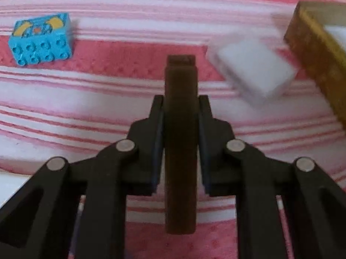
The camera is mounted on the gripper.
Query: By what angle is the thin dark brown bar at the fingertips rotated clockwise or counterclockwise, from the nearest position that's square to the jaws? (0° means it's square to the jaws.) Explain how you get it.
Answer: Ends: upper x=182, y=55; lower x=179, y=234
Axis, lower to upper (right, down, forward): [0.02, -1.00, -0.06]
Fingers: [0.02, -0.60, 0.80]
Result: CW by 1°
